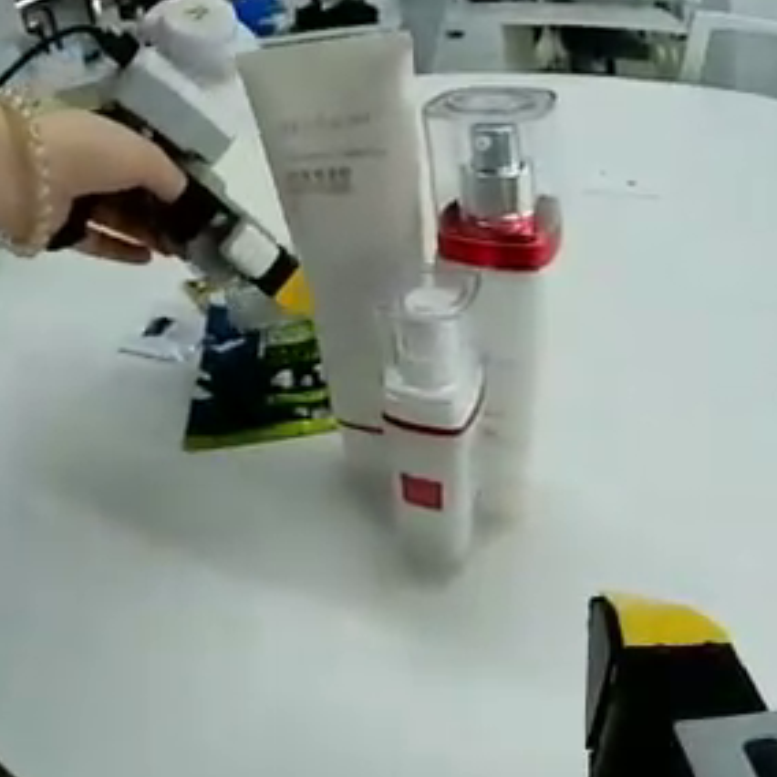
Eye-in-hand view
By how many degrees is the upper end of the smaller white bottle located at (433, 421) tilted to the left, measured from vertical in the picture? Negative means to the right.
2
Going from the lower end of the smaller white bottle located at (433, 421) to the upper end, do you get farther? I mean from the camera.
Nope
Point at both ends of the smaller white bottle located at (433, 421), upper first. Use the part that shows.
(426, 275) and (434, 568)
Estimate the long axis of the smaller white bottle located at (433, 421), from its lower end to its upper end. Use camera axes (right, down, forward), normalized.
(-0.08, -0.82, -0.56)
